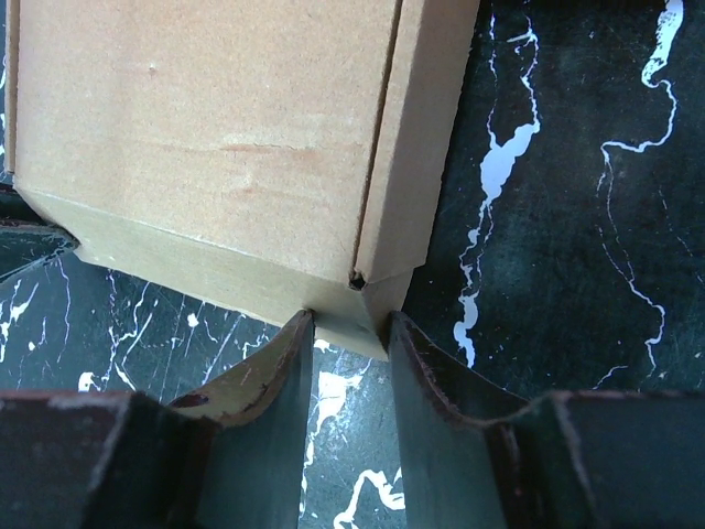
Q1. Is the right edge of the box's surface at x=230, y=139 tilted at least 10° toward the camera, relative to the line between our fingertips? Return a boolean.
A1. True

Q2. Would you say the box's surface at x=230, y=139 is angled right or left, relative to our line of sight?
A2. Left.

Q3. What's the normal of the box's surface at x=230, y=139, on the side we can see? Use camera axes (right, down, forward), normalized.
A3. x=-0.42, y=0.05, z=-0.90

